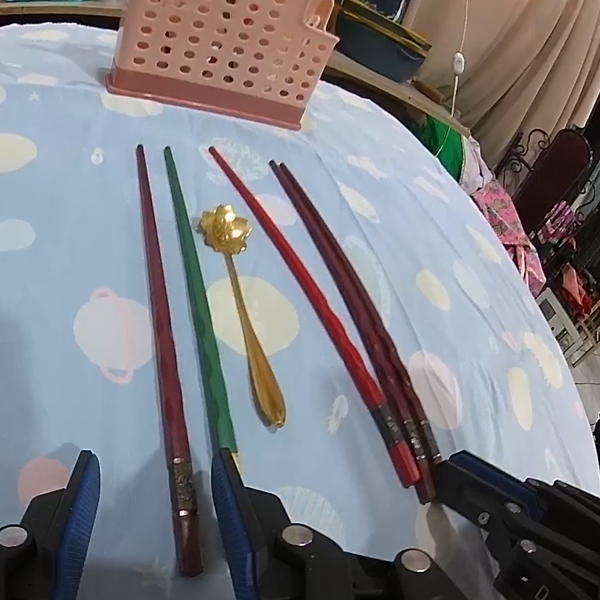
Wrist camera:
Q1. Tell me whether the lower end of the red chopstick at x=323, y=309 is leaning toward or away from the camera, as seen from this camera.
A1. toward the camera

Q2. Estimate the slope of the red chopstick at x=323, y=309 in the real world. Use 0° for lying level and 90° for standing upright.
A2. 1°

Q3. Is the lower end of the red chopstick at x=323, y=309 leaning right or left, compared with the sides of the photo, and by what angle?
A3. 31° right

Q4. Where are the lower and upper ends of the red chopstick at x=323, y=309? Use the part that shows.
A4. x=412, y=484 and x=209, y=148

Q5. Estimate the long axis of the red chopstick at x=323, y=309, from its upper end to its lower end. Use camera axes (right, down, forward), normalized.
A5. (0.47, 0.78, -0.42)

